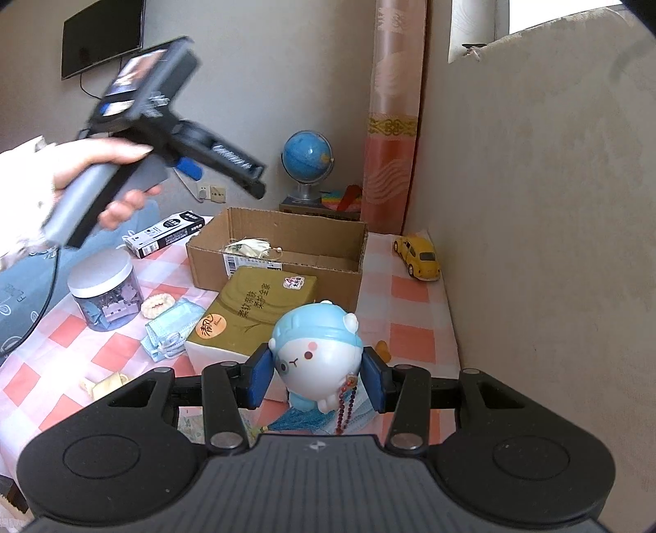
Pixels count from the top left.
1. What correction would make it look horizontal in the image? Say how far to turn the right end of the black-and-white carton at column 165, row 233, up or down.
Turn it down by 25 degrees.
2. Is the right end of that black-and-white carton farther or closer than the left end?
Farther.
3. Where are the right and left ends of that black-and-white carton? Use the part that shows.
column 203, row 216 and column 127, row 251
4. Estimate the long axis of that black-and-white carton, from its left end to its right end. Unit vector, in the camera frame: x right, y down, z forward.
[0.56, -0.42, 0.71]
